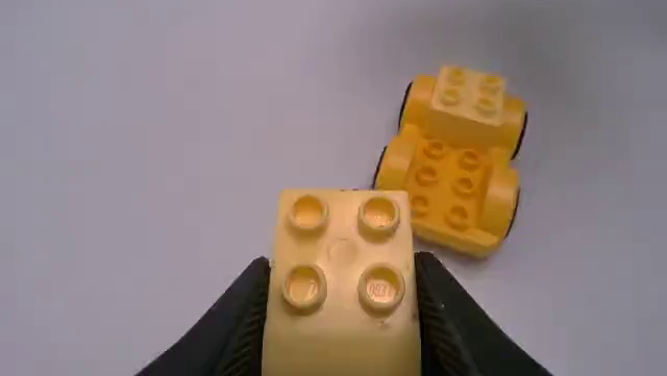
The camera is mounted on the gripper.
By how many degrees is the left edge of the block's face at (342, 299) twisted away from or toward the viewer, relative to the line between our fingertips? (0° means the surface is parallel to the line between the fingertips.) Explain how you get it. Normal (right, down, forward): x=-0.01, y=-0.40, z=-0.92
Line between the fingertips: x=1.00, y=0.00, z=-0.03
Result: 1° toward the viewer.
